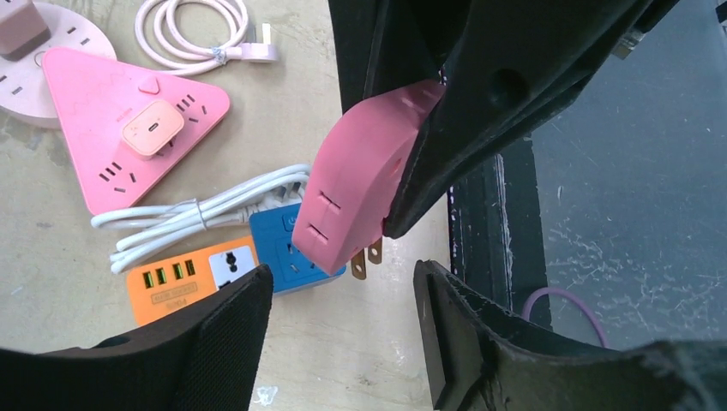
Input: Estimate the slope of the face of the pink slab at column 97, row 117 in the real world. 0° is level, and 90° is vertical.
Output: 22°
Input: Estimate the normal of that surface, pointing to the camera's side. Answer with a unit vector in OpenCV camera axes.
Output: (0.52, -0.02, -0.86)
